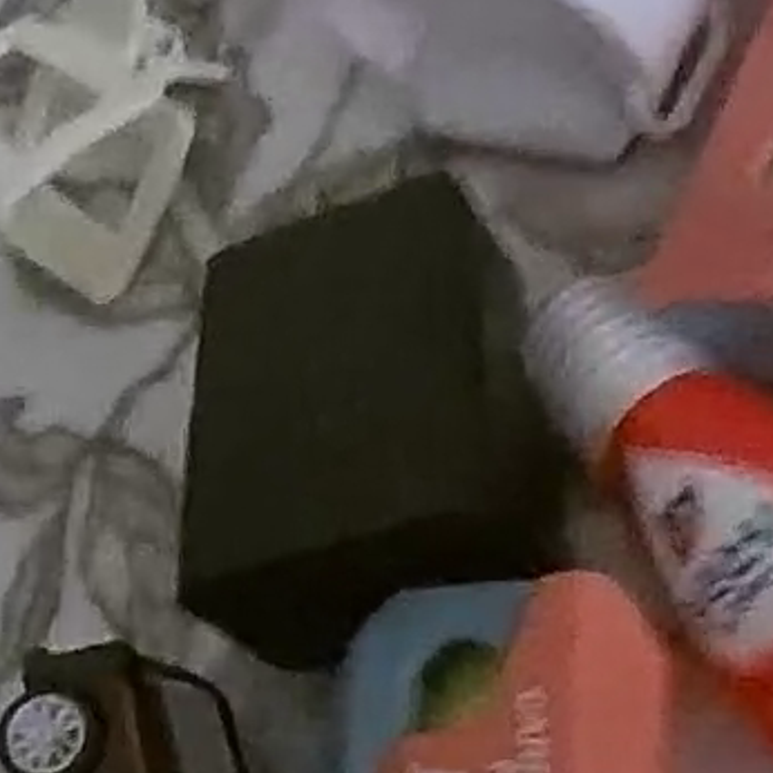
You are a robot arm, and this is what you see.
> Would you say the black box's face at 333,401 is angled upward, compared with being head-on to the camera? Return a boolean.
true
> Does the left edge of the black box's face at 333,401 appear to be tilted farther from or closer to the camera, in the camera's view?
farther
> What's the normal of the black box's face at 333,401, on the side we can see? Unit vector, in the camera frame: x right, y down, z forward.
[-0.43, -0.51, -0.75]
